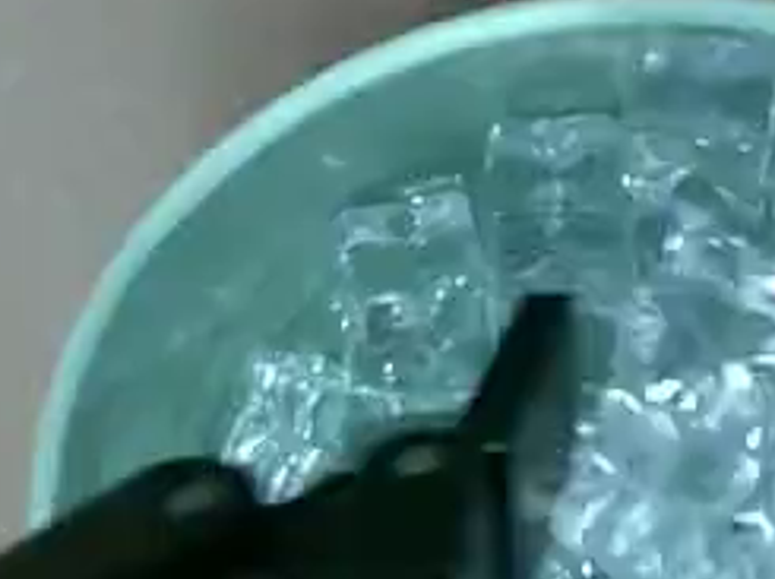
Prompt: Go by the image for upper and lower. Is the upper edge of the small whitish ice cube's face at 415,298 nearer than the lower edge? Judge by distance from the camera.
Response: Yes

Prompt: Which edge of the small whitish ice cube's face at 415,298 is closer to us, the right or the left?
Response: Right

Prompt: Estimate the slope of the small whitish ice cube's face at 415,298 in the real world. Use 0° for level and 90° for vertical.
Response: 3 degrees

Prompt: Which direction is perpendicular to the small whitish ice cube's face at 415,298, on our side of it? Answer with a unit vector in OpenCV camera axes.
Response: x=-0.26, y=0.37, z=-0.89

